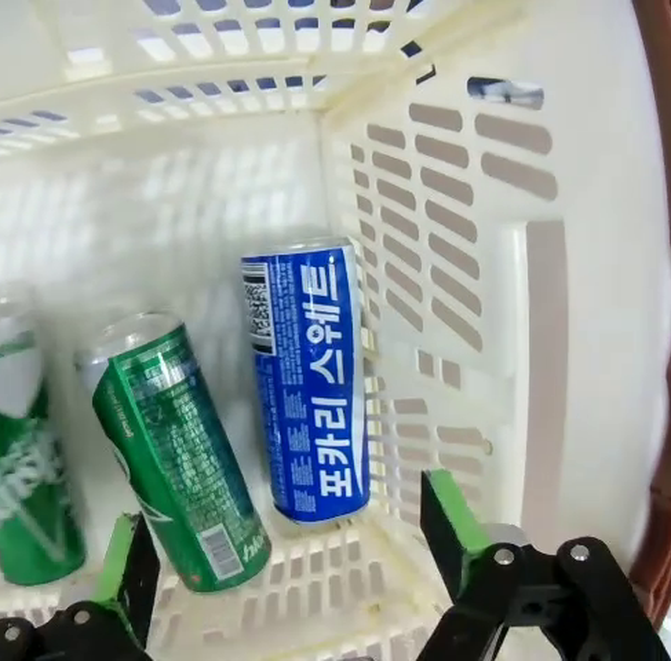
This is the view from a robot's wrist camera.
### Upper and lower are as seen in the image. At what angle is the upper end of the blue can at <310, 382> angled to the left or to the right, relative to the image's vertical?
8 degrees to the left

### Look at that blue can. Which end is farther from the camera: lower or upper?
the lower end

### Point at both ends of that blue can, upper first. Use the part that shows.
<288, 243> and <329, 521>

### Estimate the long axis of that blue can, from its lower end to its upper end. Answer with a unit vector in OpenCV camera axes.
x=-0.13, y=-0.97, z=-0.20

